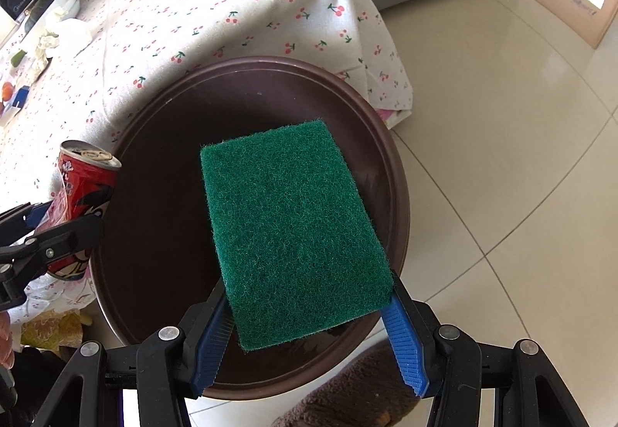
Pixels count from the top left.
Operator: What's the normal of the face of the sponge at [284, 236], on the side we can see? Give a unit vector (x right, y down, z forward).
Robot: (0.08, -0.39, -0.92)
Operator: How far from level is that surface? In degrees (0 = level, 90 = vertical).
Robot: 16 degrees
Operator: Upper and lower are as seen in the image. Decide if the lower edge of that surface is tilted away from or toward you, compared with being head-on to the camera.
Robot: toward me
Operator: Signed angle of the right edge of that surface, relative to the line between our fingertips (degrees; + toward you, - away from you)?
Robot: -5
